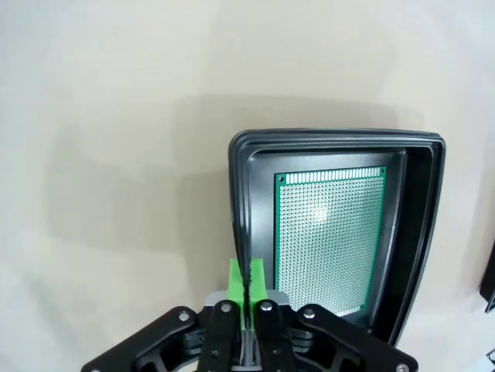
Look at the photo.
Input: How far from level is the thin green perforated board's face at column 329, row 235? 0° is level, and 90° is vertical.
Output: 2°
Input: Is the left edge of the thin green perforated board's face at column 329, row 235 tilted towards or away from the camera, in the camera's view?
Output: Towards
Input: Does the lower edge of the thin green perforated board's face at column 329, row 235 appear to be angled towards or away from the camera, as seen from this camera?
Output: Away
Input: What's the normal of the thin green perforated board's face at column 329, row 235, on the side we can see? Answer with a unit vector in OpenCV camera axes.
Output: (0.19, 0.26, -0.95)
